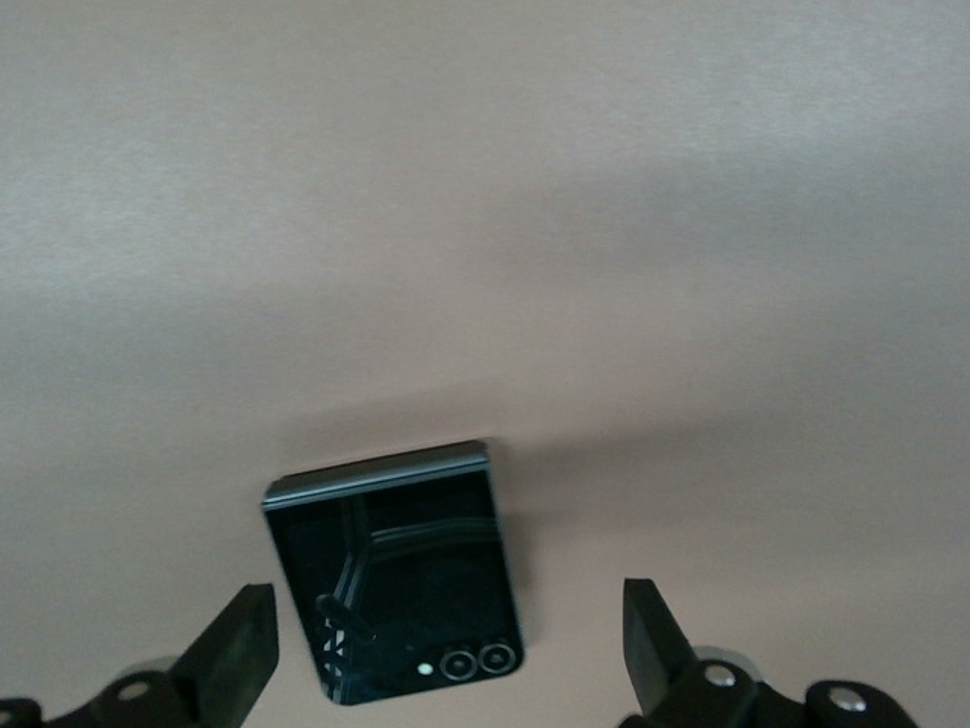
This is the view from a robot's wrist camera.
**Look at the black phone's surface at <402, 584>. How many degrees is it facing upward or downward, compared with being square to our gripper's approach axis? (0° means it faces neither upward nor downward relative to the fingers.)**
9 degrees down

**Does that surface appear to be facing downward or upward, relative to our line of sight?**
down

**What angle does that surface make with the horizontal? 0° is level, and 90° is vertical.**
2 degrees

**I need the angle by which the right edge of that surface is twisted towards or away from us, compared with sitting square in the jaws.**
5 degrees away

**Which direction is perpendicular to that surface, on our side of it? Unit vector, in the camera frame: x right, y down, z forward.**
(0.09, 0.24, -0.97)

